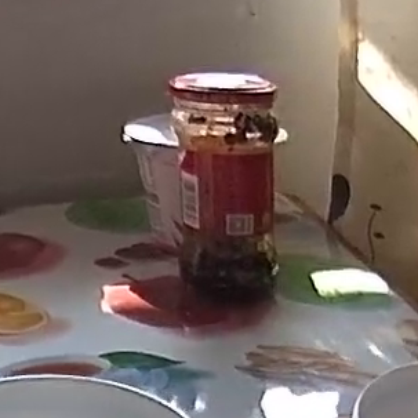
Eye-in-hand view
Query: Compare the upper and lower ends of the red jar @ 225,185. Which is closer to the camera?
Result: The upper end.
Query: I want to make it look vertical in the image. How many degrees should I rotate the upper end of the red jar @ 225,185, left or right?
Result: Turn it 1° right.
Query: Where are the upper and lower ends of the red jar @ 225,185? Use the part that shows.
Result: 222,72 and 225,299
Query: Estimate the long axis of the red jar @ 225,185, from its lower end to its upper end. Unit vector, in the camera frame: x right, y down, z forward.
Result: (0.02, -0.96, -0.29)
